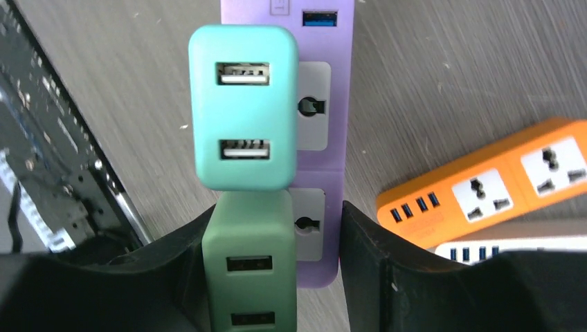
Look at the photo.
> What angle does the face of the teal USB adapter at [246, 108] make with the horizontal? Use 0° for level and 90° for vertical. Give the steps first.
Normal (right, down, forward): x=0.01, y=0.17, z=-0.98
Up: x=-0.15, y=0.20, z=-0.97
Result: 9°
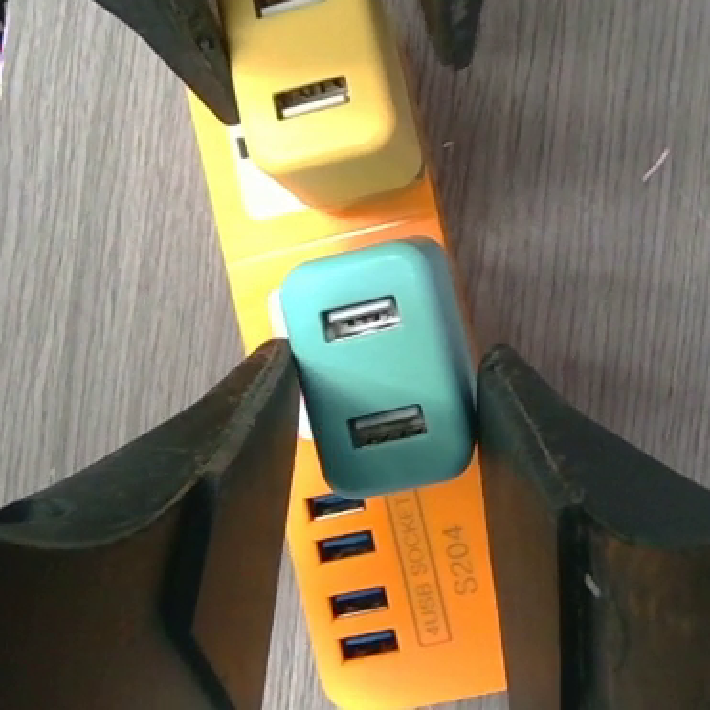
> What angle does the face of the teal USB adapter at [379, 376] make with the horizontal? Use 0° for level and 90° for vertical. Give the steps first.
Normal (right, down, forward): x=-0.14, y=0.12, z=-0.98
Up: x=-0.16, y=0.09, z=-0.98
Result: 2°
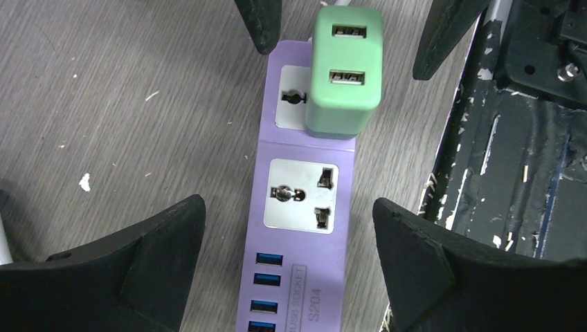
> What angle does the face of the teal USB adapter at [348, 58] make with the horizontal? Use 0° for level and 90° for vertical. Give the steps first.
Normal (right, down, forward): x=-0.02, y=-0.14, z=-0.99
Up: x=0.00, y=-0.14, z=-0.99
Result: 1°
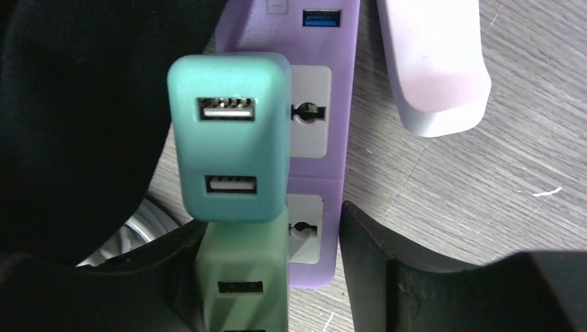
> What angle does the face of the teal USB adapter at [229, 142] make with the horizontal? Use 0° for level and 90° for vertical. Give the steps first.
Normal (right, down, forward): x=0.03, y=0.38, z=-0.92
Up: x=-0.07, y=0.34, z=-0.94
Result: 6°
